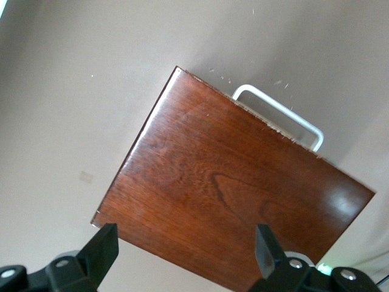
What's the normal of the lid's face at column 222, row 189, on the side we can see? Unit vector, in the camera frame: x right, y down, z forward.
[0.02, 0.24, -0.97]
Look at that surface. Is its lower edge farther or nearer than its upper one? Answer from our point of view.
farther
